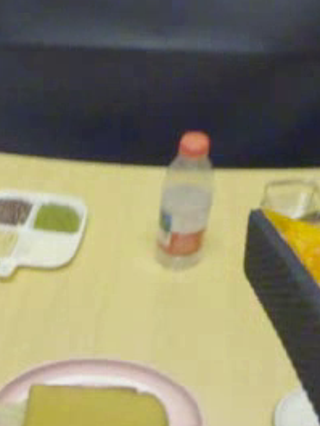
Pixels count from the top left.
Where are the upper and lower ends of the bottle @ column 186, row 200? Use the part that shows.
column 194, row 130 and column 177, row 269

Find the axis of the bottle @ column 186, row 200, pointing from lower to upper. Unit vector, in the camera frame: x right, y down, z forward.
(0.06, -0.80, -0.60)

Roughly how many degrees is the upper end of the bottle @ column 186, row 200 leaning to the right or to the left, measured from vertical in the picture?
7° right

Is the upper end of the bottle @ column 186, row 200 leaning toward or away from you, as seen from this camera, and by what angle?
36° toward

